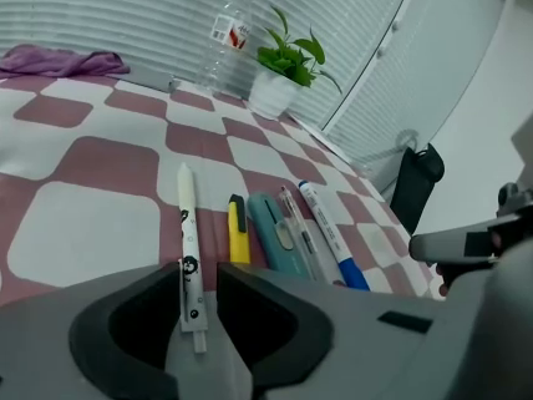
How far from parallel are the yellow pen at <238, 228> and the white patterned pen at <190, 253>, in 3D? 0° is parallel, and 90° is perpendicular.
9°
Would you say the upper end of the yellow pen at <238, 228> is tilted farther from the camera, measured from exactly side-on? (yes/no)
Yes
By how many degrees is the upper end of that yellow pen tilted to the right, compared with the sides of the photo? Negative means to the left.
-5
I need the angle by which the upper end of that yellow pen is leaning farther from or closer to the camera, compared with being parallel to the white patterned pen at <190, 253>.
3° closer to the camera
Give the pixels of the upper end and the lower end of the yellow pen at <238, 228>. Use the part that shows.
<234, 194> and <240, 264>
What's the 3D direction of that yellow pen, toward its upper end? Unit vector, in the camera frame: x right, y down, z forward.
[-0.18, -0.82, 0.55]
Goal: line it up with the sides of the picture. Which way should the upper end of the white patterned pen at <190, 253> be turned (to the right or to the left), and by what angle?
Turn it 4° to the right
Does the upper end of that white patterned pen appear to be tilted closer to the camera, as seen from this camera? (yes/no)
No
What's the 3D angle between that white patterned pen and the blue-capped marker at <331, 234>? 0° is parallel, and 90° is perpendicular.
3°
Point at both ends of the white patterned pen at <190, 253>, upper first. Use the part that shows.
<185, 163> and <197, 353>
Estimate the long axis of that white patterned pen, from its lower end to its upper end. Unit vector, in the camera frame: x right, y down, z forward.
[-0.32, -0.76, 0.56]
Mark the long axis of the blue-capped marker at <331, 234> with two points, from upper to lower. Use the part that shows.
<301, 181> and <359, 294>
